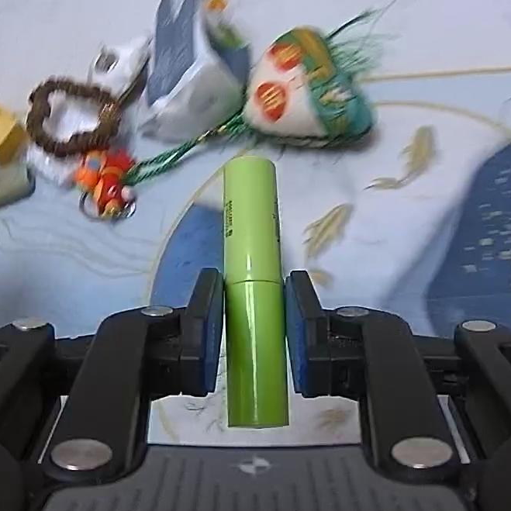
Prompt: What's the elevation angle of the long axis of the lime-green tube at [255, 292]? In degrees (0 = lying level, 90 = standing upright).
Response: 1 deg

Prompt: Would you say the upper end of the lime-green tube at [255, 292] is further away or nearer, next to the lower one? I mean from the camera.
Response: further away

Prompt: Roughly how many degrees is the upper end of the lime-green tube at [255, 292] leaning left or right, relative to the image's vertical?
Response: left by 2 deg

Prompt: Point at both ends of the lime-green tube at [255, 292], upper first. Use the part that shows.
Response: [249, 155] and [260, 429]

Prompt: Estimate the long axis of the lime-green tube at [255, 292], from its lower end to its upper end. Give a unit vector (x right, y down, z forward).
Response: x=-0.04, y=-0.91, z=0.42

